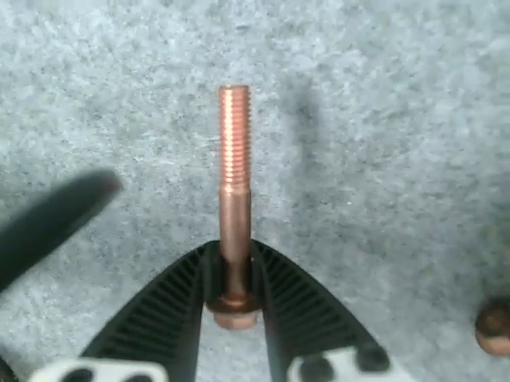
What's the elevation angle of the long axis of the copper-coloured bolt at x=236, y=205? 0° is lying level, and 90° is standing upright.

11 deg.

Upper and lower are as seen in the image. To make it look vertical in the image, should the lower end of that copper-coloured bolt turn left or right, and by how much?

0 deg.

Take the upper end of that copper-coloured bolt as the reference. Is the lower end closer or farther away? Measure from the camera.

Farther away.

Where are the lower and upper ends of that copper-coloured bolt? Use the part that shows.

x=237, y=328 and x=235, y=85

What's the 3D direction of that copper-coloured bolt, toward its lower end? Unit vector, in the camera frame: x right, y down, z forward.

x=-0.01, y=0.96, z=0.27

